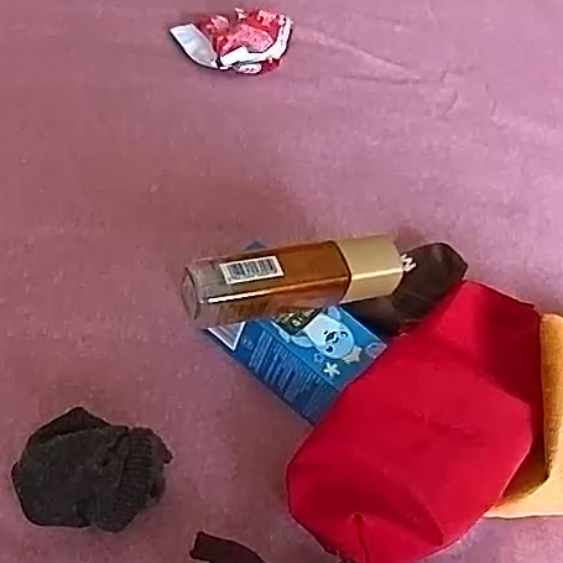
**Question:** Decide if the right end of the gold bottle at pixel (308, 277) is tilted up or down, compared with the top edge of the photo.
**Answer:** Up

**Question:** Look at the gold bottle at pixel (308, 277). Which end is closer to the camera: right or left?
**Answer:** Left

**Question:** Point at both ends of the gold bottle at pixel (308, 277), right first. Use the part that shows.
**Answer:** (433, 256) and (183, 300)

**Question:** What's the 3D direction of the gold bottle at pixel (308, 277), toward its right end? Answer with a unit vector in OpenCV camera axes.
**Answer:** [0.90, -0.16, 0.41]

